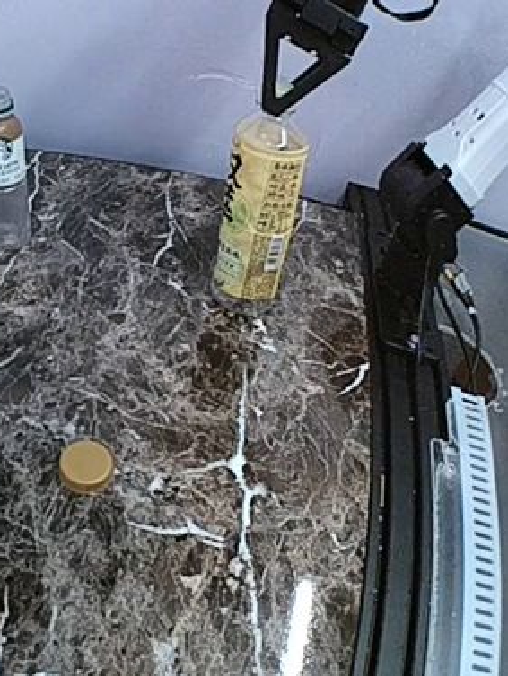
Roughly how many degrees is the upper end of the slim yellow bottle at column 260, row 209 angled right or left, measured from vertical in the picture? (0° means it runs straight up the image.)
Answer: 11° right
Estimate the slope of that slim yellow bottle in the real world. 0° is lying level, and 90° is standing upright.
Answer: 88°
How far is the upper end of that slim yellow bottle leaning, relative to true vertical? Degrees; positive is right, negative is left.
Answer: 0
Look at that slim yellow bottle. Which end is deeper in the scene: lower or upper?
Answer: lower
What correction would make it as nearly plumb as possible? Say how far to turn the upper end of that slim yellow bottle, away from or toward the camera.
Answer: turn it 2° toward the camera
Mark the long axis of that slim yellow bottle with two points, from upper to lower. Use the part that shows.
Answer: column 276, row 117 and column 241, row 300
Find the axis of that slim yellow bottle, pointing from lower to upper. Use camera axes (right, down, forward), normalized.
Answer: (0.23, -0.74, -0.64)
